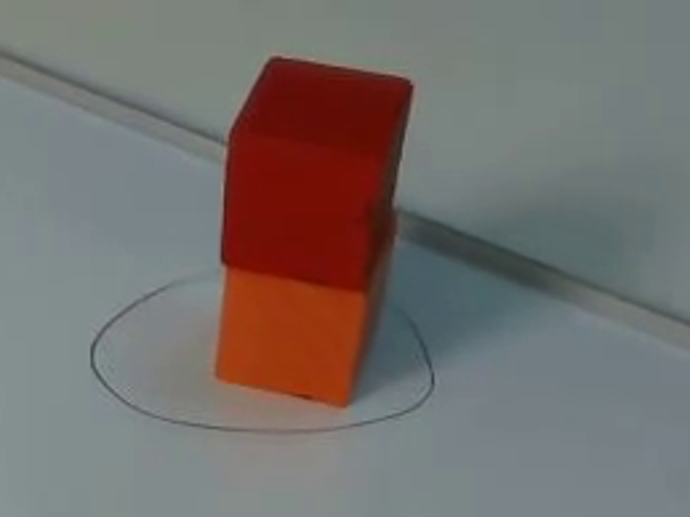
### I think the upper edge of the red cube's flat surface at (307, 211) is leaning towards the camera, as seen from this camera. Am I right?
yes

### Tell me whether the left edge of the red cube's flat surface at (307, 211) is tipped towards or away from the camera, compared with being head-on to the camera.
away

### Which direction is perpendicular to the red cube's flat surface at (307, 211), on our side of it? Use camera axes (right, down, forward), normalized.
[-0.22, 0.52, -0.83]

